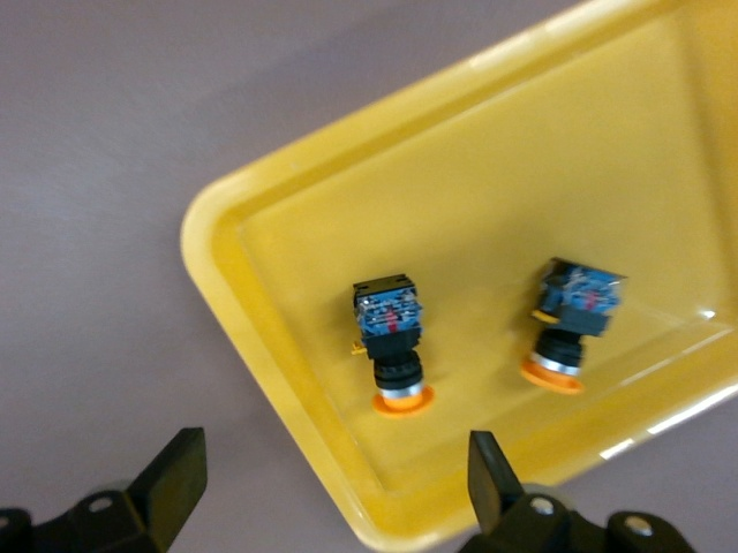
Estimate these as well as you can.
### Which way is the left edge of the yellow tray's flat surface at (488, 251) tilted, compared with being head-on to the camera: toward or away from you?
toward

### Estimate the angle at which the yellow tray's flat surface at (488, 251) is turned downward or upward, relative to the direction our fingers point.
down by 9°

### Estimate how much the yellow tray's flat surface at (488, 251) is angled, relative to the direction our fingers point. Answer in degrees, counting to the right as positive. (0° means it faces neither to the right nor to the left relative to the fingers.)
7

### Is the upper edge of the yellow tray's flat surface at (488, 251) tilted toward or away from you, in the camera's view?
toward

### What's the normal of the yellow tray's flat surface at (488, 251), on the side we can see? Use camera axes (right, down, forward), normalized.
x=0.13, y=0.26, z=-0.96

